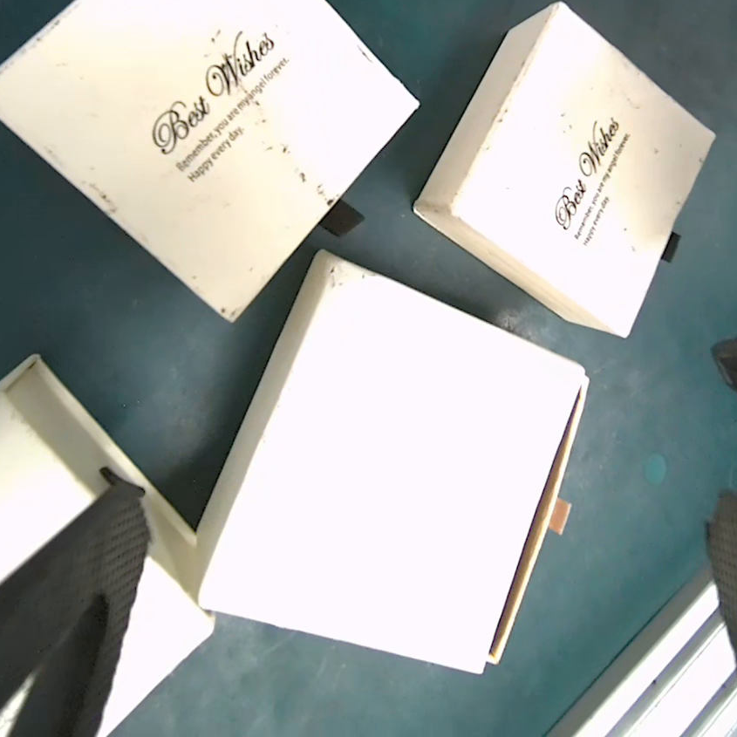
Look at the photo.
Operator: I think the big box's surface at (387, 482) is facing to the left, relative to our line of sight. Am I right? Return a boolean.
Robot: false
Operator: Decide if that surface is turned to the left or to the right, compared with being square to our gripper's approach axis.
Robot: right
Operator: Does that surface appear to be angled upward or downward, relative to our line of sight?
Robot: down
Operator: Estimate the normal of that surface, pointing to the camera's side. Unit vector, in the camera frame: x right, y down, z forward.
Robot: x=0.23, y=0.21, z=-0.95
